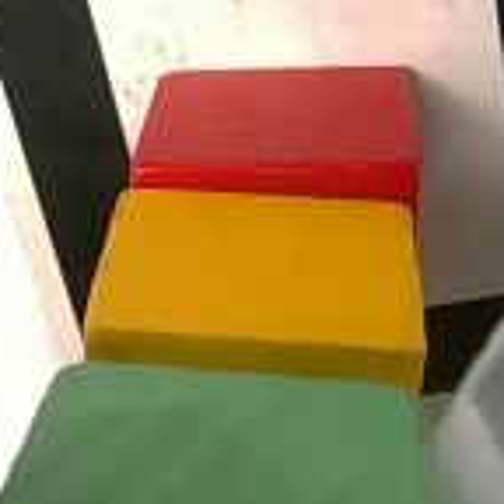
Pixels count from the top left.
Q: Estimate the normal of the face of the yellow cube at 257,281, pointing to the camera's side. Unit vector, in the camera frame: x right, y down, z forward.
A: (0.03, -0.87, -0.49)
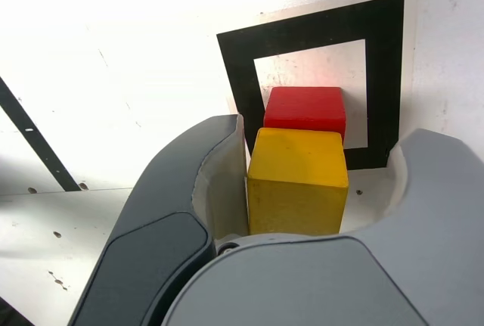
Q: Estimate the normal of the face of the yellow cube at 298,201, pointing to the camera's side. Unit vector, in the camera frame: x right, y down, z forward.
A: (-0.20, 0.53, -0.82)
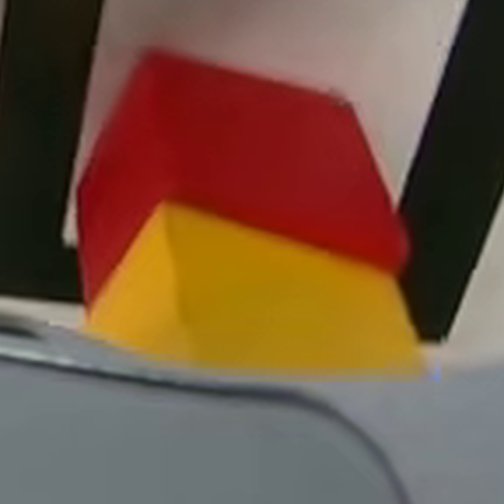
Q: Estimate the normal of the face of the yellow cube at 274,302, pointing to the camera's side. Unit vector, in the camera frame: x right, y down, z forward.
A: (0.43, -0.59, -0.69)
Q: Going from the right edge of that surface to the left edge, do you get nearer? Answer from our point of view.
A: Yes.
